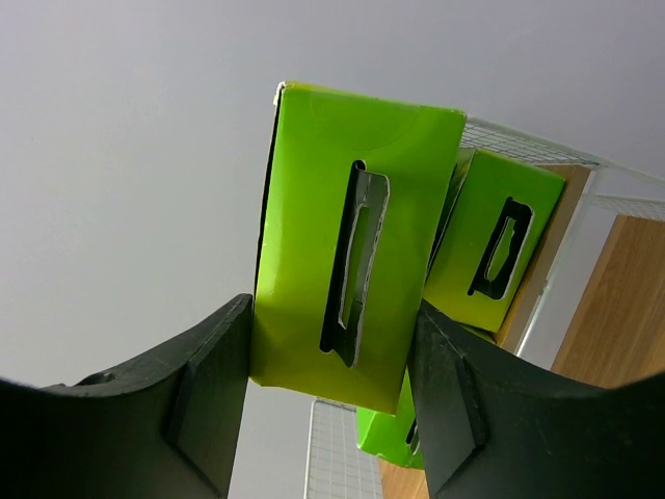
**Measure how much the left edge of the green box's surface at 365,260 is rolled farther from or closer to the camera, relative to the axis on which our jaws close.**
Farther by 3°.

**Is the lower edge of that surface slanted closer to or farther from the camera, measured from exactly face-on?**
Farther.

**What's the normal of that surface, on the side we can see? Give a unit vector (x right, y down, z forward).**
x=-0.05, y=0.21, z=-0.98

